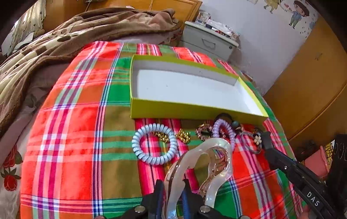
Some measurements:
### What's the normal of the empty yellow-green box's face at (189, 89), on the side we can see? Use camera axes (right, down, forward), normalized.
x=0.27, y=-0.69, z=-0.67

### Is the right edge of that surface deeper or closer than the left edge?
Deeper

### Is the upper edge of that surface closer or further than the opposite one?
Further

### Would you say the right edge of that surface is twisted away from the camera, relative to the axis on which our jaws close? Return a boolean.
True

